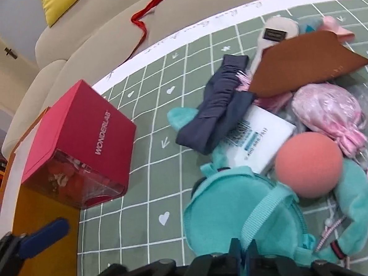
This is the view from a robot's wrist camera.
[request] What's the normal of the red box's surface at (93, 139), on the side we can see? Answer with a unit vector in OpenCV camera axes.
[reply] [0.85, -0.31, -0.42]
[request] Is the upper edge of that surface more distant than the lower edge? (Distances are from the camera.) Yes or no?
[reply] yes
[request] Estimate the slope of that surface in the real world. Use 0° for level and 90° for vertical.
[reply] 89 deg
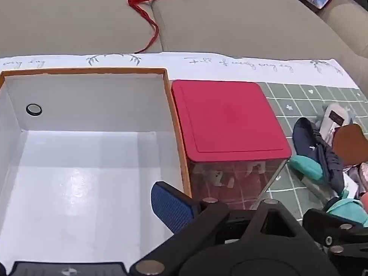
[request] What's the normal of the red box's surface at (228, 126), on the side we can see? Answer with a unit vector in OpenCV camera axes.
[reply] [0.18, -0.66, -0.73]
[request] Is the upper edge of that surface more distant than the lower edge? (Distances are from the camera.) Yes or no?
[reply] yes
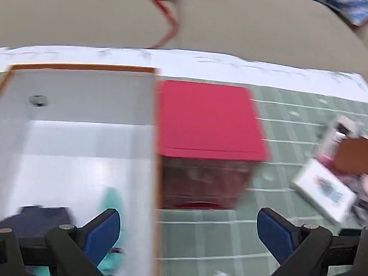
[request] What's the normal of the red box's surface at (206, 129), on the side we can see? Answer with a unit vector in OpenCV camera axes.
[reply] [0.15, -0.63, -0.76]
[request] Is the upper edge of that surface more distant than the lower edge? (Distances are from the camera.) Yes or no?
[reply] yes
